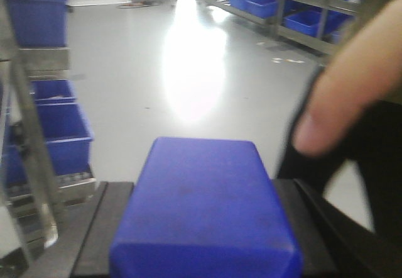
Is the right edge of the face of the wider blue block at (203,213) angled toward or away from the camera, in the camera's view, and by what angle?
2° away from the camera.
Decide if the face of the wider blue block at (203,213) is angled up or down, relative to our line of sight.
Up.
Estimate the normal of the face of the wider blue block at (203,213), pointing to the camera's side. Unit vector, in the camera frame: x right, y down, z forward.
x=0.02, y=-0.89, z=-0.46
